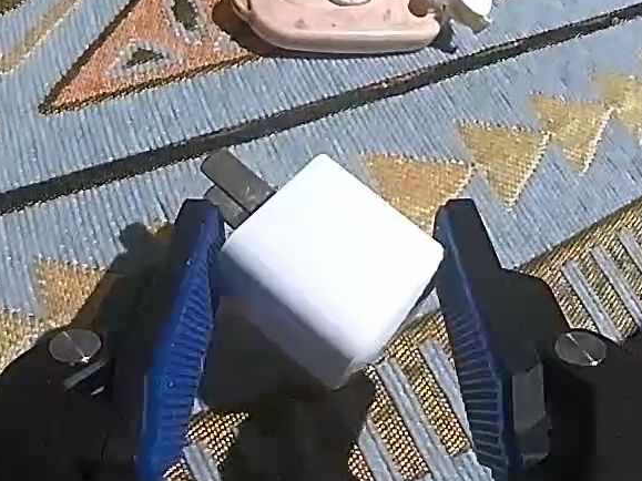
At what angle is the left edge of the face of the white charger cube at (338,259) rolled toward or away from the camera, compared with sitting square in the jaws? toward the camera by 9 degrees
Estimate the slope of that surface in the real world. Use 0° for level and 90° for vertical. 6 degrees
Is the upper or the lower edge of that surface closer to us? the lower edge
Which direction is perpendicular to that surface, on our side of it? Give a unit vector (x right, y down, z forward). (0.16, -0.33, -0.93)
